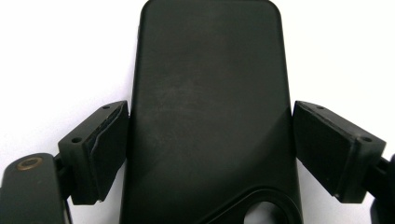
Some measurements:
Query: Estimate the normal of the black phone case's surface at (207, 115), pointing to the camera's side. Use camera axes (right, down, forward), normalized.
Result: x=0.04, y=-0.24, z=-0.97
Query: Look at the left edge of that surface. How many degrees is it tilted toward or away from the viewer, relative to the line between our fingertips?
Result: 2° toward the viewer
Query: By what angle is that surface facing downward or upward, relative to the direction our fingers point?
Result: 31° upward
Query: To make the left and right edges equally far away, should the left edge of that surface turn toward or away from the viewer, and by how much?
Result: turn it 5° away from the viewer
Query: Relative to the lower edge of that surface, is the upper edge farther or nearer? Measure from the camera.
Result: farther
